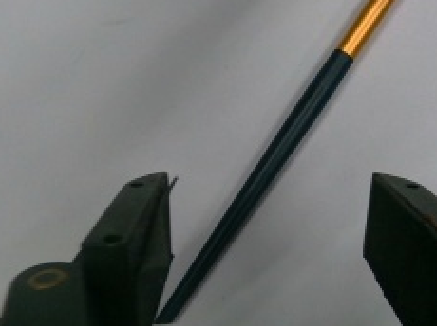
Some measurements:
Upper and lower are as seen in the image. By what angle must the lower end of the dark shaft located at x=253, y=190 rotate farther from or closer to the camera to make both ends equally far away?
Turn it closer to the camera by 3 degrees
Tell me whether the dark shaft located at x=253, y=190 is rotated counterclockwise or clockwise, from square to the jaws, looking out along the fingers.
Clockwise
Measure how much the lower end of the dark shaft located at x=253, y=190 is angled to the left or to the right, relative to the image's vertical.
To the left by 34 degrees
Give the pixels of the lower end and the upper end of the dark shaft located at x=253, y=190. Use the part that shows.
x=162, y=325 and x=345, y=53
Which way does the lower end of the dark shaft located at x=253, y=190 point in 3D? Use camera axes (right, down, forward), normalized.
x=-0.55, y=0.83, z=0.03
